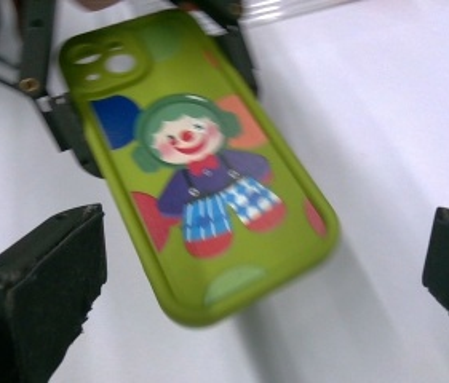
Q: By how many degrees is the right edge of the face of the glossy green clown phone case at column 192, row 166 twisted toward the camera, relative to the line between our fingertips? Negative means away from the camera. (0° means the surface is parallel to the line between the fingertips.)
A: -2
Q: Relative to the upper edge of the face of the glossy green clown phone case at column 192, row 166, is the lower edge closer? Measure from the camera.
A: Yes
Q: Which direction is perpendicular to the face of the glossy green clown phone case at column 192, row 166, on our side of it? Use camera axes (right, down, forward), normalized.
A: (0.03, -0.41, -0.91)
